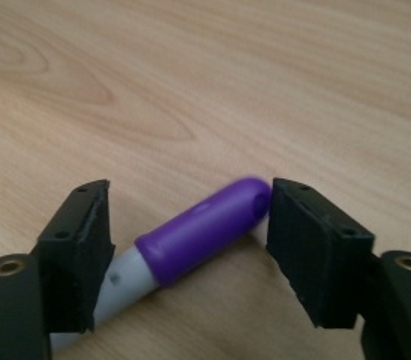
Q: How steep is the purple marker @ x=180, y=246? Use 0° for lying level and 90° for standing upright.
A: 3 degrees
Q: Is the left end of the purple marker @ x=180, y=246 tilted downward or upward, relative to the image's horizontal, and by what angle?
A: down by 34 degrees
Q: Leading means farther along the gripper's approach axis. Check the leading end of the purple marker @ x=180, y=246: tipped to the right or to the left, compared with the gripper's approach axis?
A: right
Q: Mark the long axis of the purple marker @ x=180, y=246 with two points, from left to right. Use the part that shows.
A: x=88, y=308 and x=269, y=186
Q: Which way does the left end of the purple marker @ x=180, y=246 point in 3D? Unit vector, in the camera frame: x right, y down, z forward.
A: x=-0.80, y=0.52, z=-0.29
